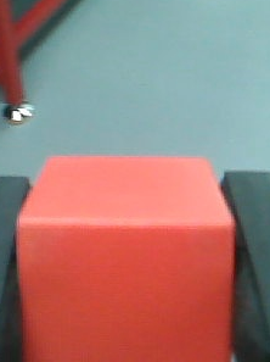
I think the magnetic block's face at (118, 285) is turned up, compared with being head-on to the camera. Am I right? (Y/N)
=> N
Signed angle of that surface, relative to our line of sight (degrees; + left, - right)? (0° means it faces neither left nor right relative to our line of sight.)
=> -2
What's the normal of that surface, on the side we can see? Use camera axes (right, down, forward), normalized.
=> x=0.05, y=0.41, z=-0.91
